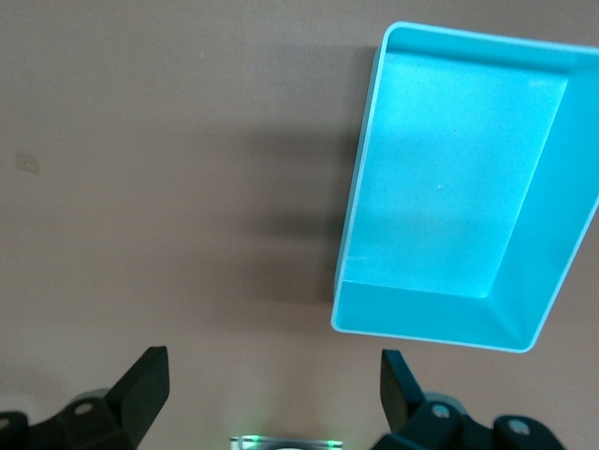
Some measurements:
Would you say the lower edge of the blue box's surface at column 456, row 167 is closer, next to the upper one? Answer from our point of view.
no
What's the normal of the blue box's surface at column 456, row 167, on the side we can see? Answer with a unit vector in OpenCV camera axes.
x=-0.05, y=0.36, z=-0.93
